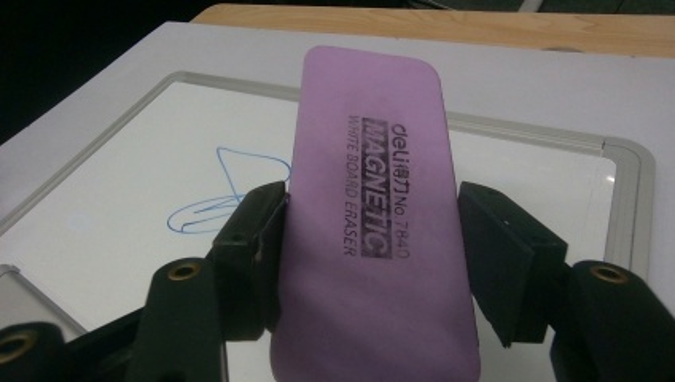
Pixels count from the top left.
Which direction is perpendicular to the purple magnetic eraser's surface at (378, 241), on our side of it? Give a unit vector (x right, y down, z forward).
(0.08, -0.47, -0.88)

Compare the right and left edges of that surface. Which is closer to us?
The left edge.

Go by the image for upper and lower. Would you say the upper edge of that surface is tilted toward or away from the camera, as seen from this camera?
Away.

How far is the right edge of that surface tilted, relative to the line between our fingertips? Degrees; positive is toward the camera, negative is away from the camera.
-4

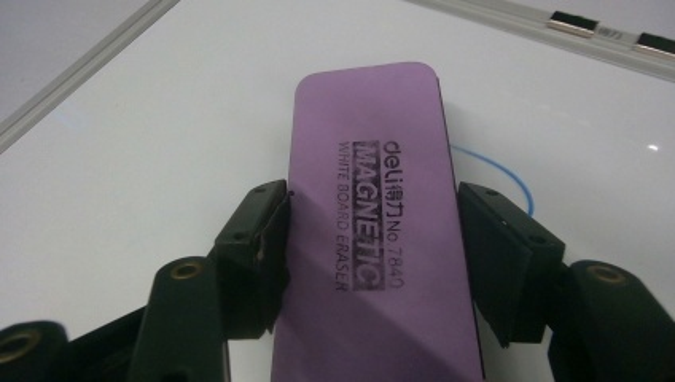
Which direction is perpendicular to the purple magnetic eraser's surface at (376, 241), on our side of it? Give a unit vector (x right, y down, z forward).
(-0.16, -0.40, -0.90)

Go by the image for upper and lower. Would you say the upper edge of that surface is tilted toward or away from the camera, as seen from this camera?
Away.

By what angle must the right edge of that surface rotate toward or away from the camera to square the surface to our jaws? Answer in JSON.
{"turn": "away", "degrees": 10}

